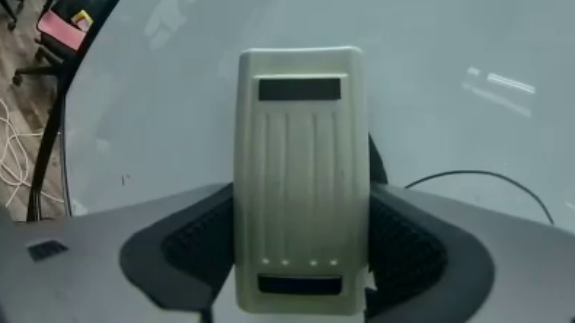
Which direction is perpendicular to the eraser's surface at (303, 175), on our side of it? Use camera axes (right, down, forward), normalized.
[-0.13, 0.14, -0.98]
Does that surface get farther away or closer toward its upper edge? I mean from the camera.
Closer.
